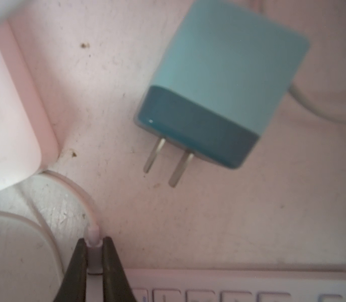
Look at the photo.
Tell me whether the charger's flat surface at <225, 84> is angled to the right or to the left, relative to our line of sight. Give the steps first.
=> Normal (right, down, forward): (0.33, 0.09, -0.94)
Result: Right
